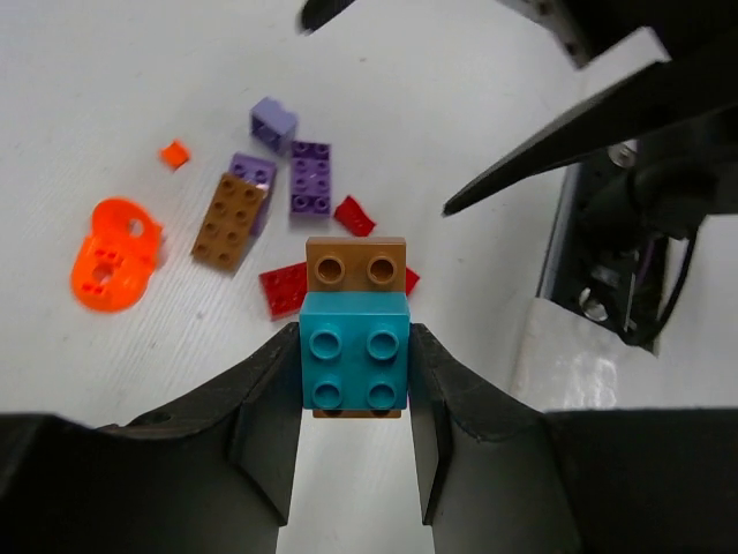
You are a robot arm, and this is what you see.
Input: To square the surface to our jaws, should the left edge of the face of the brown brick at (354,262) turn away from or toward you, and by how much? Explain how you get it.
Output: Normal (right, down, forward): [0.02, 0.20, -0.98]
Line between the fingertips: [1.00, -0.01, -0.01]
Result: Turn it 2 degrees away from me
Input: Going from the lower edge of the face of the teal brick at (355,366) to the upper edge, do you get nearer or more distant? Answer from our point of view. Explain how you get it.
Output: Normal (right, down, forward): [-0.02, 0.23, -0.97]
Result: Nearer
